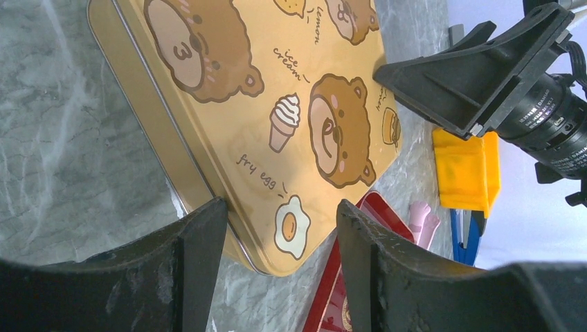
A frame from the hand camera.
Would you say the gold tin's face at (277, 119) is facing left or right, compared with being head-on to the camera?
Right
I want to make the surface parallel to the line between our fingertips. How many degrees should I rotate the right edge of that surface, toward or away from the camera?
Turn it 43° toward the camera
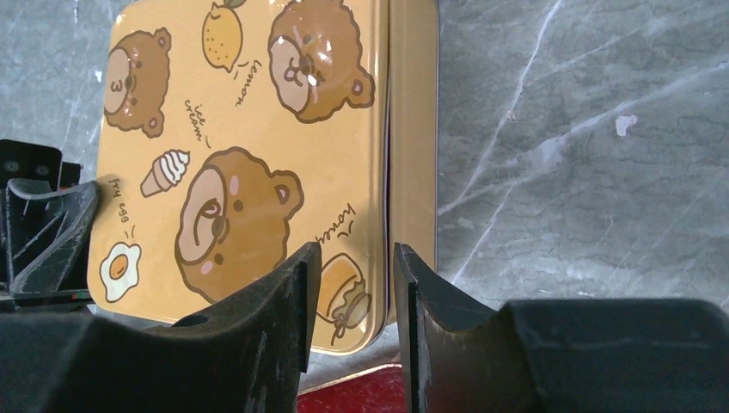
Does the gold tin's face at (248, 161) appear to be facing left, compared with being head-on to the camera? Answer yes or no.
Yes
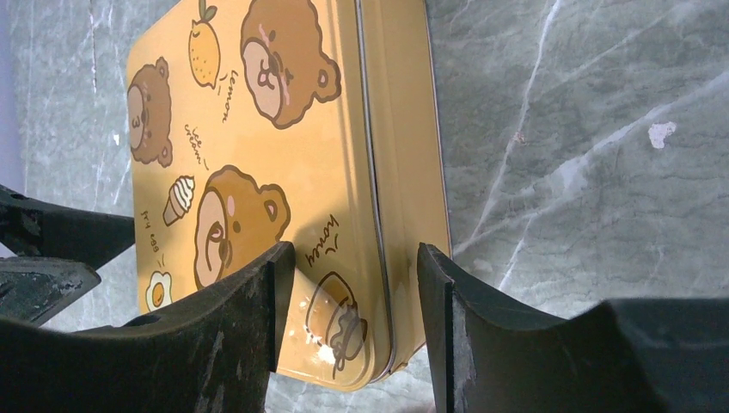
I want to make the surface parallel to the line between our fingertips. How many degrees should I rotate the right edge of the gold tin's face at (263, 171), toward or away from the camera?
Turn it 35° away from the camera
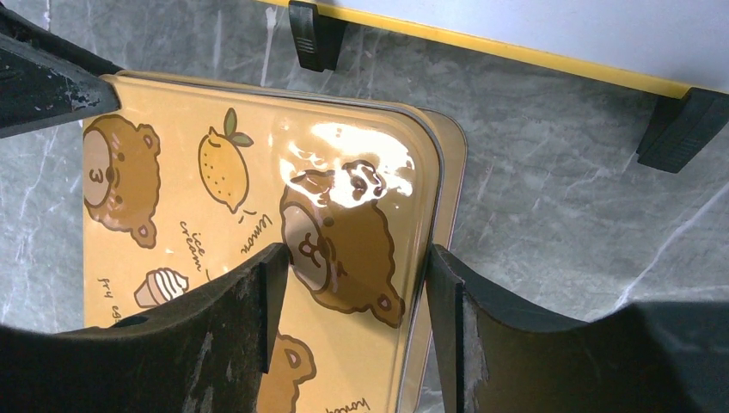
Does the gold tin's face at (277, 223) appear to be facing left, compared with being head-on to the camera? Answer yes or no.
Yes
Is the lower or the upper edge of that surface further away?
The lower edge
